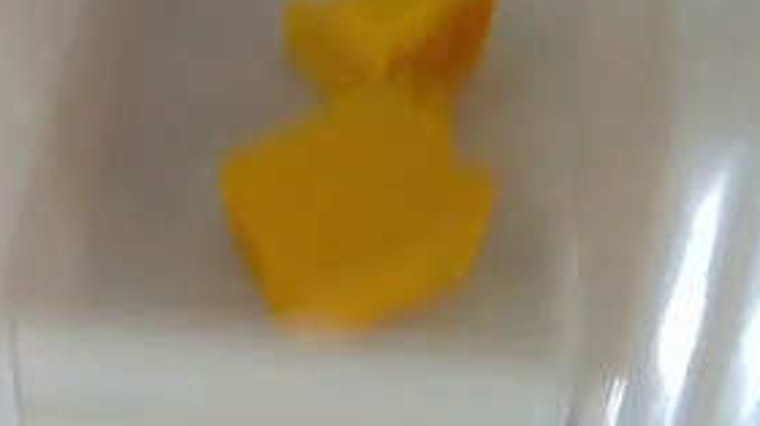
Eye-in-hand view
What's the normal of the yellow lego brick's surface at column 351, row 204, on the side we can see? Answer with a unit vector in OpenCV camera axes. x=0.00, y=-0.39, z=-0.92
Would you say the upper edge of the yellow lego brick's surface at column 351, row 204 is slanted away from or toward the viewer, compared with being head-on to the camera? away
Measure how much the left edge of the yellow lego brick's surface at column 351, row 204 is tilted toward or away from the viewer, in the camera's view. 2° away
